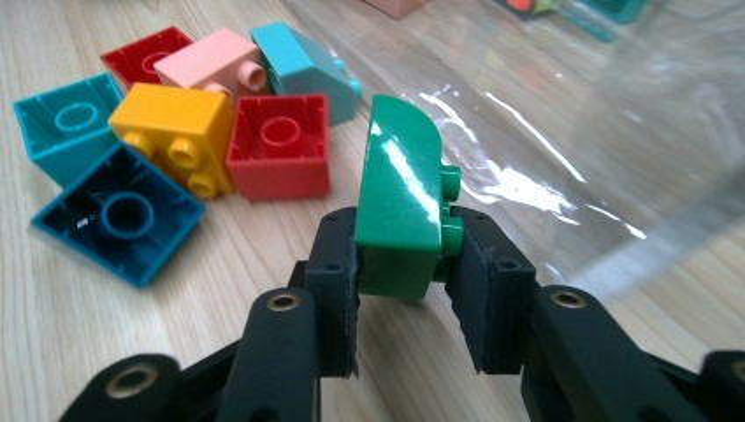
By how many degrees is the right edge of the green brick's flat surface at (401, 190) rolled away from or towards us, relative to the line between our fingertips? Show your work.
Normal (right, down, forward): [-0.01, -0.50, -0.87]
Line between the fingertips: [1.00, 0.01, 0.01]
Result: 1° towards
